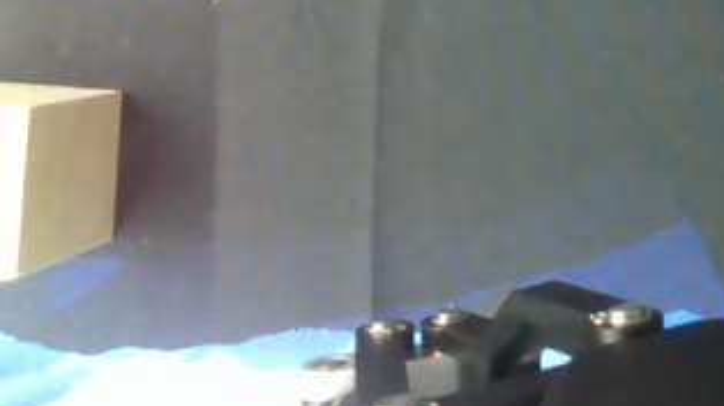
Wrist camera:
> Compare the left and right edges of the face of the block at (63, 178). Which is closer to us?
Left.
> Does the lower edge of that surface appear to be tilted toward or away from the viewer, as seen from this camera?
Away.
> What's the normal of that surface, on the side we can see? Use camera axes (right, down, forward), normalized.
(0.94, 0.11, -0.32)
